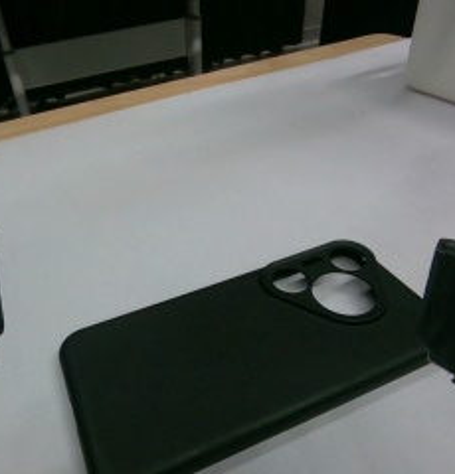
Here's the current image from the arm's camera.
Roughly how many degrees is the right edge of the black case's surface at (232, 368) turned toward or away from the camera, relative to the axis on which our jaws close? toward the camera by 4 deg
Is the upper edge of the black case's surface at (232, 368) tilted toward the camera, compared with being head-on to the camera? no
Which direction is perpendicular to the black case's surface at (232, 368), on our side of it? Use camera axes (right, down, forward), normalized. [0.02, -0.77, -0.64]
